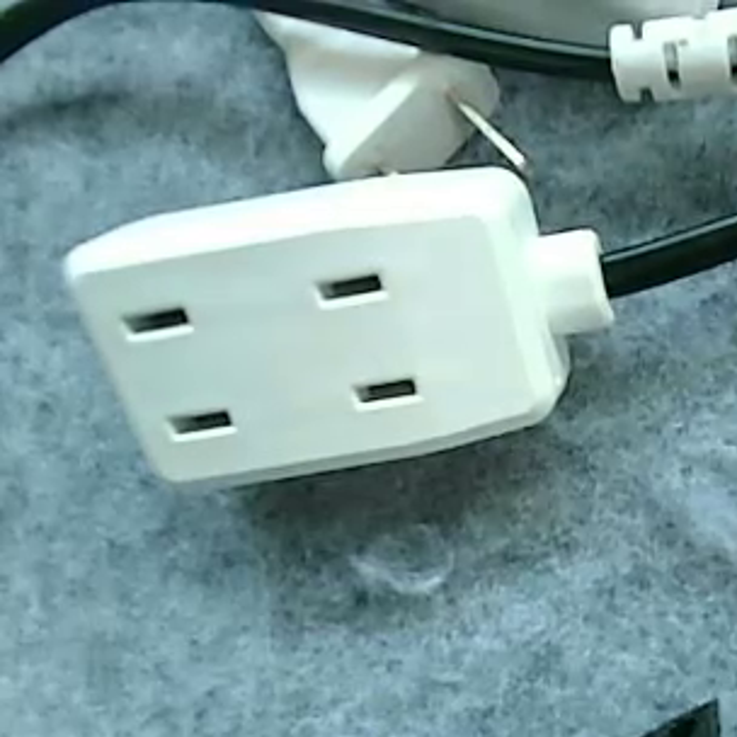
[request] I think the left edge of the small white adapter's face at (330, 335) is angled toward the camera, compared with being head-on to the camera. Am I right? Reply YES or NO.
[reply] NO
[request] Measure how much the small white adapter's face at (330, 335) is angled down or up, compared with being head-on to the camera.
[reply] down by 20 degrees
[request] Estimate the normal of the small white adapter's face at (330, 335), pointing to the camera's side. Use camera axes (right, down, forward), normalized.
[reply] [-0.28, 0.34, -0.90]
